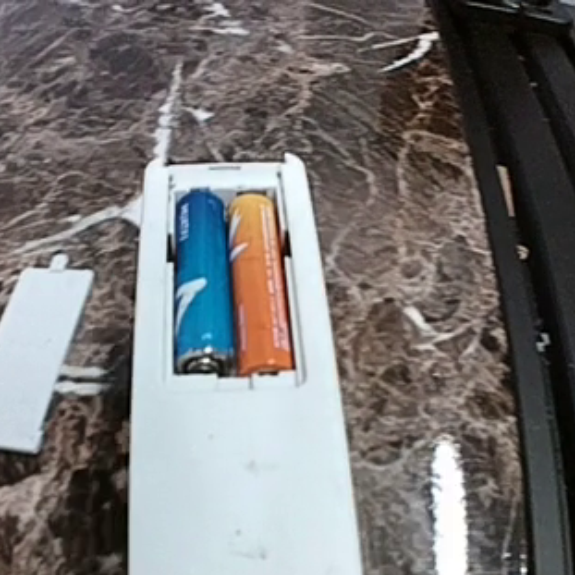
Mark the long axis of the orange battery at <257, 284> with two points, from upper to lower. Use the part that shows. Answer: <250, 194> and <264, 373>
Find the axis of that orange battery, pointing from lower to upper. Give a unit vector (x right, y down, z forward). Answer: [-0.08, -0.77, 0.64]
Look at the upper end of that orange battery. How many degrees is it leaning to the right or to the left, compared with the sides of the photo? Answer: to the left by 4°
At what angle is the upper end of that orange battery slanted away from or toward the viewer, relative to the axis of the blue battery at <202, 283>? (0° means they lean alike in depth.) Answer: away from the viewer by 1°
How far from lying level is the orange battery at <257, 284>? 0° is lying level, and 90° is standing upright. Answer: 1°
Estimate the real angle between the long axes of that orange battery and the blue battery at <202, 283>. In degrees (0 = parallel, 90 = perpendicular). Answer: 1°
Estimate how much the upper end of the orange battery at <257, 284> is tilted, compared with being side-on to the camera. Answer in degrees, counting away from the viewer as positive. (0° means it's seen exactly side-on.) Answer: 41
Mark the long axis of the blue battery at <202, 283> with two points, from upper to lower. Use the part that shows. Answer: <202, 190> and <203, 375>
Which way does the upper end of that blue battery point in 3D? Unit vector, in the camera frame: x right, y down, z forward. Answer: [-0.08, -0.78, 0.63]
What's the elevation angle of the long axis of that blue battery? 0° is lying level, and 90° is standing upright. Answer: 2°
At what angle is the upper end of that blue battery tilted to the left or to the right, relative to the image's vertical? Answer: 0°
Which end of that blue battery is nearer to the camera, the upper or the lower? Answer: the lower end
